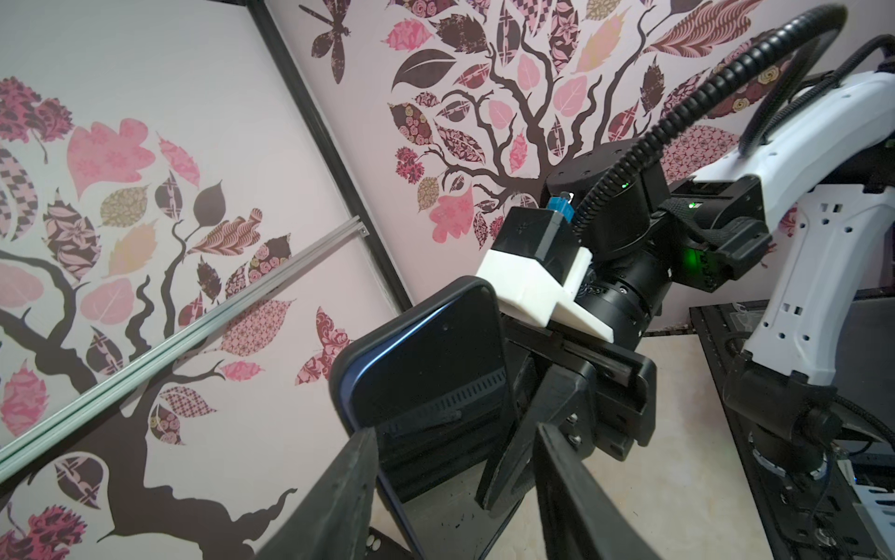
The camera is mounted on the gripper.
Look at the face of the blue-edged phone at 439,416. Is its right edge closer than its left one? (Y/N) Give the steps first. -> Normal (right, down, forward): (0.65, 0.24, -0.72)
Result: N
